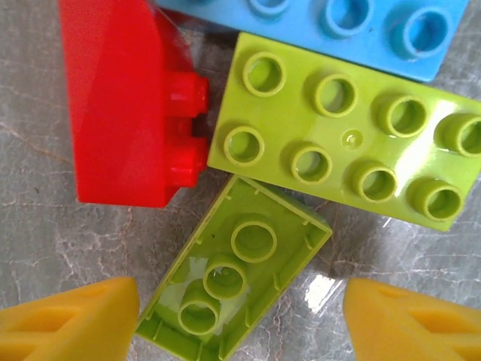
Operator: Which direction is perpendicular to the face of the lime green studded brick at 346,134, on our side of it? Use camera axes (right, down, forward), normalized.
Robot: [-0.03, 0.27, -0.96]
